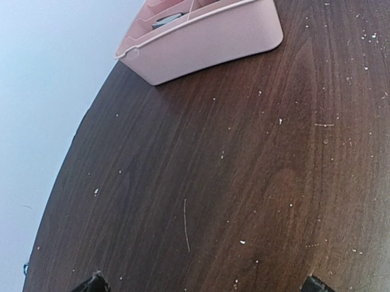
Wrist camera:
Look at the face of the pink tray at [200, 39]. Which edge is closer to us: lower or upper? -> the upper edge
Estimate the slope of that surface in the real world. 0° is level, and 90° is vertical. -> 90°
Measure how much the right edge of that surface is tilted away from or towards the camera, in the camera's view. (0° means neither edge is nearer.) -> towards the camera by 7°
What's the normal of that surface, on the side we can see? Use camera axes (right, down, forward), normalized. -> (-0.10, 0.88, -0.47)
